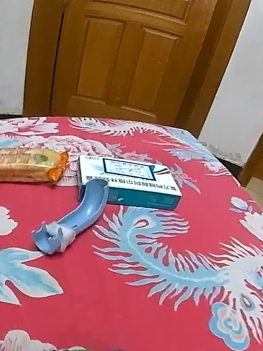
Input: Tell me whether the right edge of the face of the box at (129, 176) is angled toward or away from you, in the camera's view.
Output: Away.
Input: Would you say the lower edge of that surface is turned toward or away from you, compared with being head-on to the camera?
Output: Toward.
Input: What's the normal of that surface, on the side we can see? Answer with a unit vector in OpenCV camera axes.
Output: (0.26, -0.82, -0.50)
